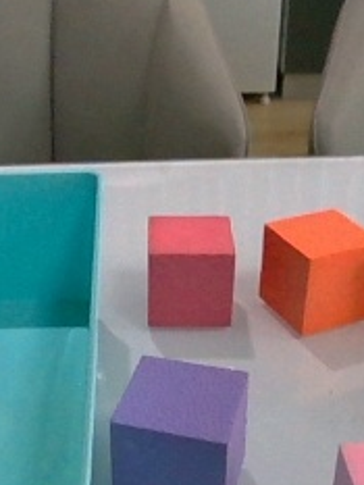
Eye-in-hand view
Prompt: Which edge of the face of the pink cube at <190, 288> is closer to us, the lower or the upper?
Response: upper

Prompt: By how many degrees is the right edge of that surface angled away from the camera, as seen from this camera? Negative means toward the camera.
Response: 5

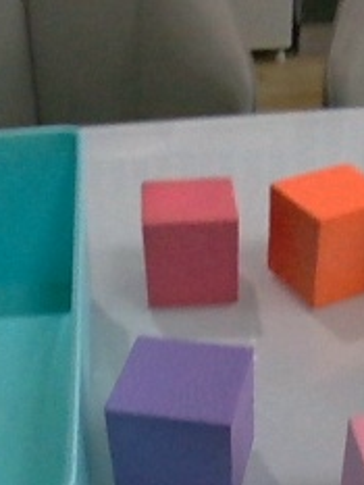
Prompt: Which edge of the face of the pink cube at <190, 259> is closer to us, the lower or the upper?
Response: upper

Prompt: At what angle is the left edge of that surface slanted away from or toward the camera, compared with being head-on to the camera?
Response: 5 deg toward

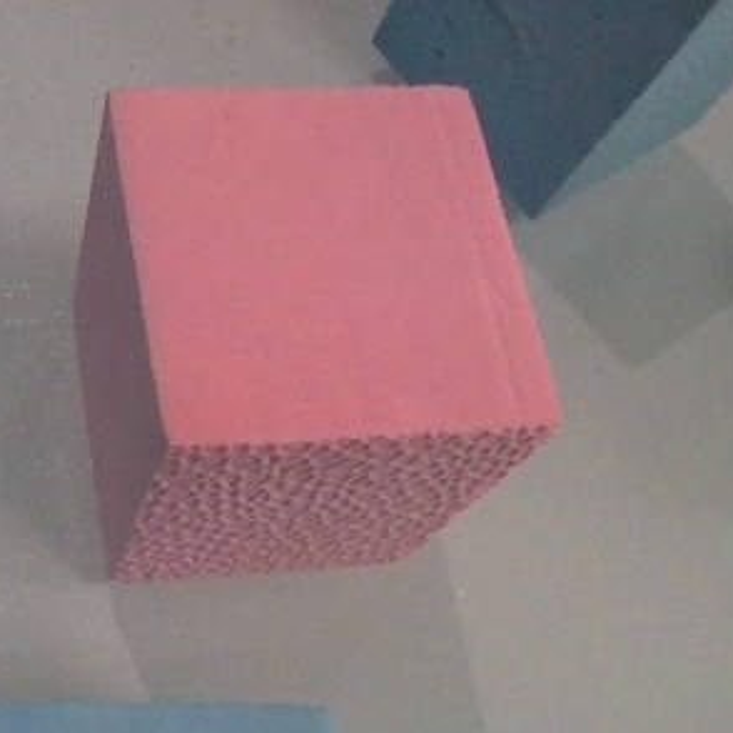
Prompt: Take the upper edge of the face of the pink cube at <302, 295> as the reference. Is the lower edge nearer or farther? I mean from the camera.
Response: nearer

